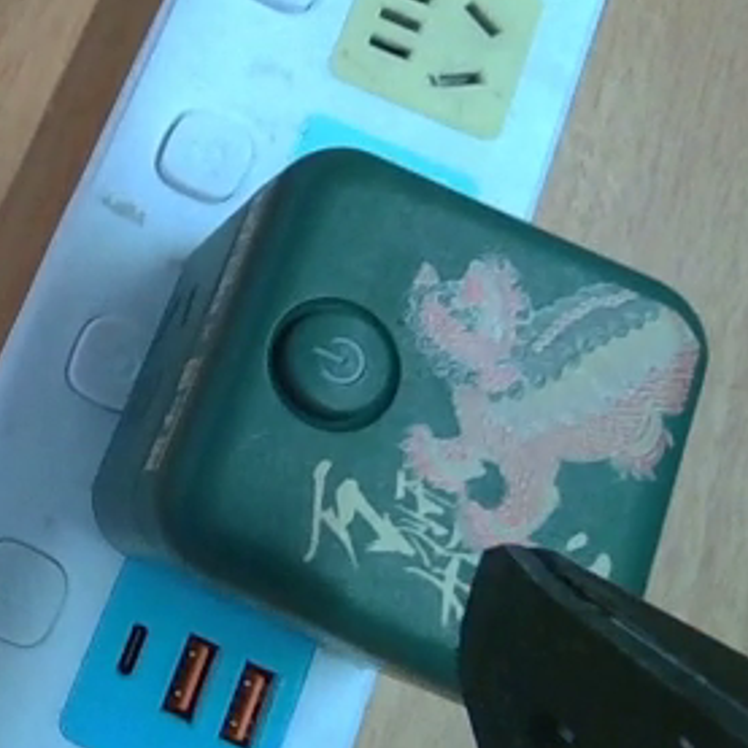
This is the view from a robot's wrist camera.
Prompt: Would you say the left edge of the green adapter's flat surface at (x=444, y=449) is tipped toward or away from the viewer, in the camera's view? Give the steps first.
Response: Normal (right, down, forward): [0.37, -0.13, -0.92]
Result: Toward

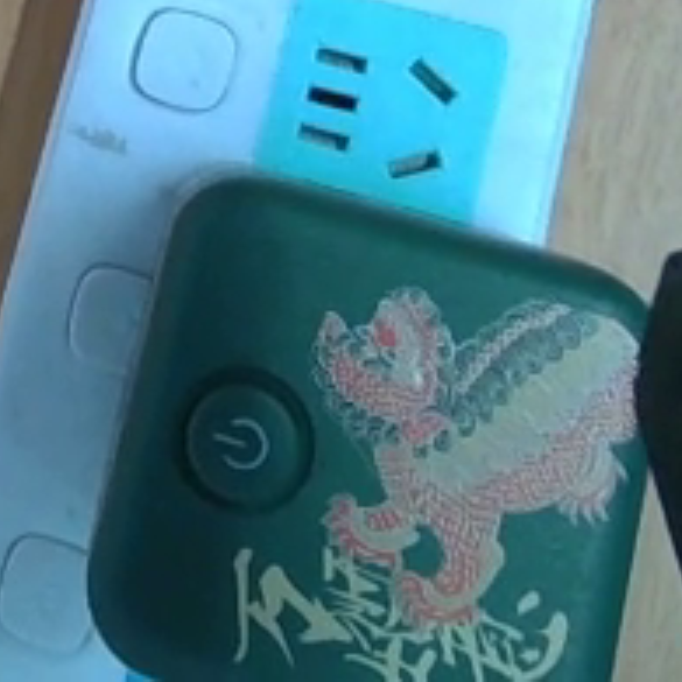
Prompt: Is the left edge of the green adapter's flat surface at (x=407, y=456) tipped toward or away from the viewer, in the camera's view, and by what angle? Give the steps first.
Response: Normal (right, down, forward): [0.10, 0.13, -0.99]
Result: Toward by 8 degrees

